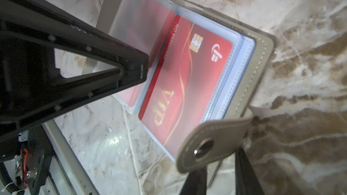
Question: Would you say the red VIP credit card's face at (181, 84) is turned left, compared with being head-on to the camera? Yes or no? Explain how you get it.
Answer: Normal (right, down, forward): (-0.68, 0.07, -0.73)
Result: Yes.

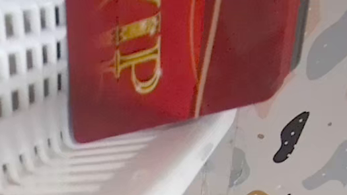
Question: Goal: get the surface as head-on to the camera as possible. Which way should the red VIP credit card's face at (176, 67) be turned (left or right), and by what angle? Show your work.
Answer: Normal (right, down, forward): (-0.02, 0.08, -1.00)
Result: Turn it right by 1°.

